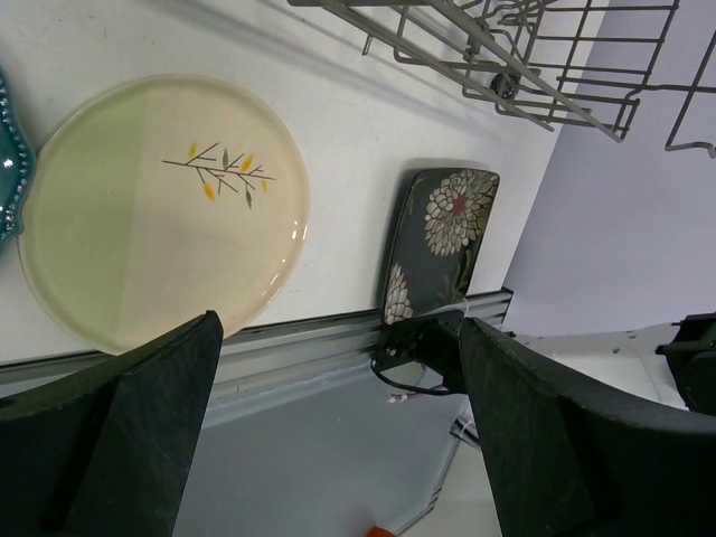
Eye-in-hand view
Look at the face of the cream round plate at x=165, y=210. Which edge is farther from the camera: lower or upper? the lower edge
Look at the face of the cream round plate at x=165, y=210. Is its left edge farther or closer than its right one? closer
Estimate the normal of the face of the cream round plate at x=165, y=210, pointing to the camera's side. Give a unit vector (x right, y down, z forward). x=0.69, y=0.37, z=-0.62
